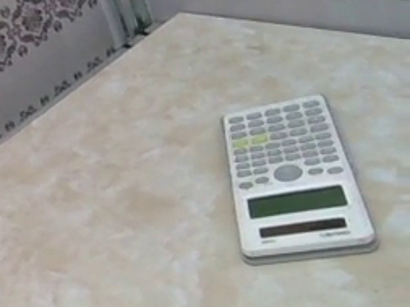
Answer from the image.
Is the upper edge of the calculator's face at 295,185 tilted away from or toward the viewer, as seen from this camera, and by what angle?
48 degrees away from the viewer.
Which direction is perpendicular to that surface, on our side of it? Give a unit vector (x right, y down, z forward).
x=-0.22, y=-0.76, z=-0.61
